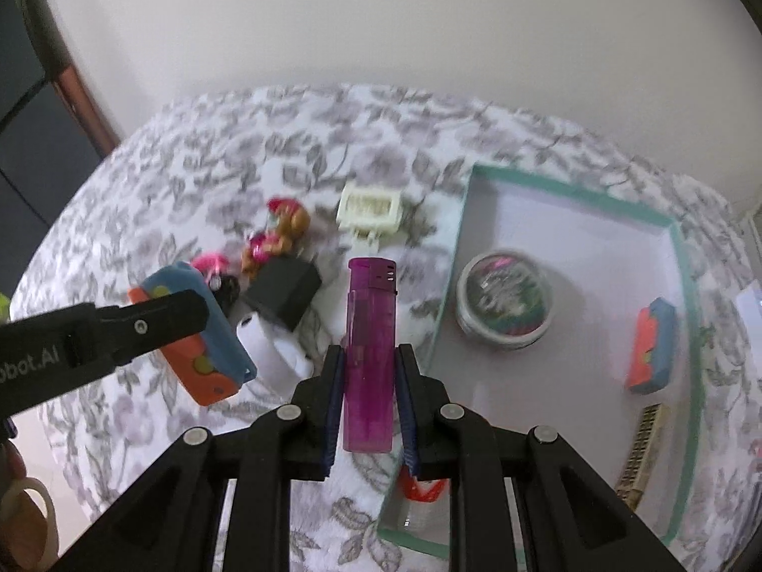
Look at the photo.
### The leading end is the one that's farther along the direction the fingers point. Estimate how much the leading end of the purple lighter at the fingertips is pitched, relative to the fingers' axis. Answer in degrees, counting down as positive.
-60

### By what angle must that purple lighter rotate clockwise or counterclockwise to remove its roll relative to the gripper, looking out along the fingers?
Turn it counterclockwise by 3 degrees

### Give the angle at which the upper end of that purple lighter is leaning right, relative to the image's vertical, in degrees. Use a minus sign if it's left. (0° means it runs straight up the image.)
2

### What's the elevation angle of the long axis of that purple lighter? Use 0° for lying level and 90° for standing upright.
16 degrees

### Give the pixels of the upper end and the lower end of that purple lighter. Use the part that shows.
374,257 and 366,452

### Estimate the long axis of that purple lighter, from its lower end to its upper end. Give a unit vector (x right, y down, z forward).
(0.03, -0.97, 0.23)

